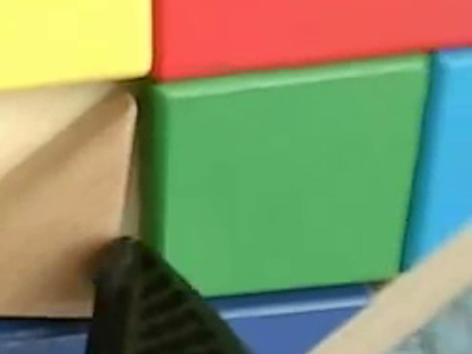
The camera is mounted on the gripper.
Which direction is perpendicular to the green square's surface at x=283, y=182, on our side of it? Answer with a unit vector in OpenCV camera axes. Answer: x=0.33, y=0.50, z=-0.80
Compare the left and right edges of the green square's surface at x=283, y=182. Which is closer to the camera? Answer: Left.
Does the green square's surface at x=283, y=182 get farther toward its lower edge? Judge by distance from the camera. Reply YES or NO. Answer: YES
